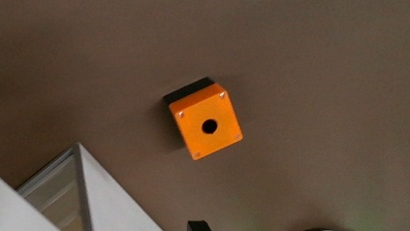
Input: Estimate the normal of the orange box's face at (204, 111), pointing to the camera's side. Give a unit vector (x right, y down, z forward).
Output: (0.33, 0.39, -0.86)
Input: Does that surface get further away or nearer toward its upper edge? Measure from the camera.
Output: nearer
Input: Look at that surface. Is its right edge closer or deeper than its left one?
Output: deeper
